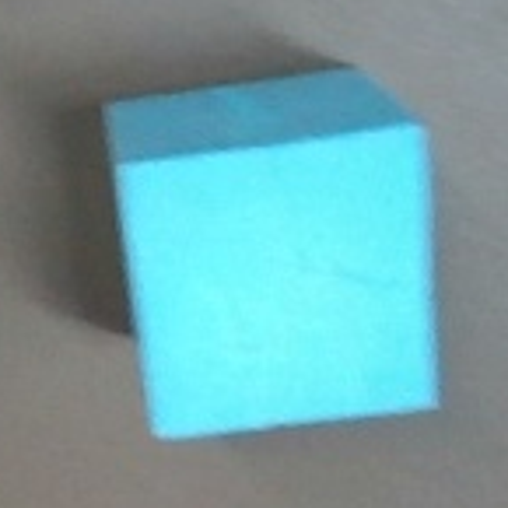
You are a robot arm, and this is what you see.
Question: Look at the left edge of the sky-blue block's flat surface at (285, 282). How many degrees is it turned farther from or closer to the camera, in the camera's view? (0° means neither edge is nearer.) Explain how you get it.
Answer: Normal (right, down, forward): (0.13, 0.31, -0.94)
Result: Closer by 9°

